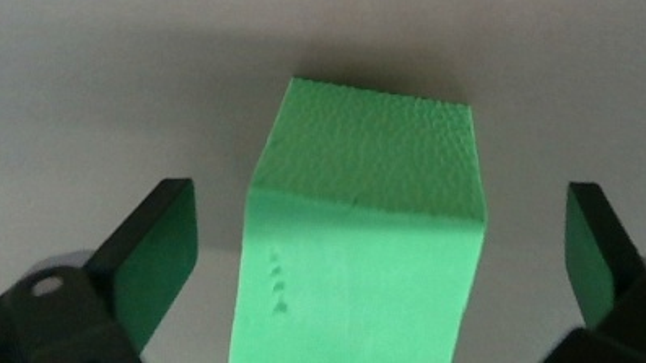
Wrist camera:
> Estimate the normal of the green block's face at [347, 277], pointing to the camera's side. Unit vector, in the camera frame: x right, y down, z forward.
x=-0.12, y=0.56, z=-0.82
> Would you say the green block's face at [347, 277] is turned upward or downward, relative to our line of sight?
Down
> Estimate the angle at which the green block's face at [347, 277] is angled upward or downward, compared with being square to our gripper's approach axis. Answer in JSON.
{"direction": "down", "degrees": 12}
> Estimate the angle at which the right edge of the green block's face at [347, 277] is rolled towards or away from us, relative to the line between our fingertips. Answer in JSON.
{"direction": "away", "degrees": 1}
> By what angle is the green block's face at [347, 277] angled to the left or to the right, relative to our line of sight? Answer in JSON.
{"direction": "left", "degrees": 6}
